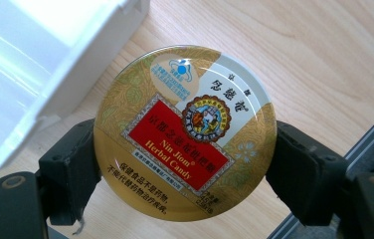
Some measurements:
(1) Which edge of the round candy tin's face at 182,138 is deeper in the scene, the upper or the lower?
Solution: lower
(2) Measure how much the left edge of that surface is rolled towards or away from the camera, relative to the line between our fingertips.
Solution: 0°
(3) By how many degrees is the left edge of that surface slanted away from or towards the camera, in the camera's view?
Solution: towards by 6°
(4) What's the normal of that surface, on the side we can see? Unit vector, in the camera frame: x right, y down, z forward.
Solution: [0.12, 0.19, -0.97]
